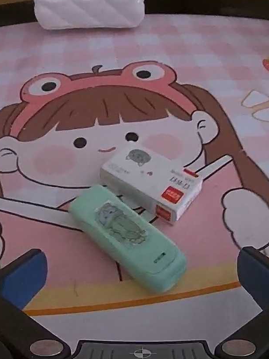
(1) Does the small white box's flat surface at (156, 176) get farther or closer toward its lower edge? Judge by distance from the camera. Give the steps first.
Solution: Normal (right, down, forward): (0.00, -0.64, -0.77)
Result: Closer
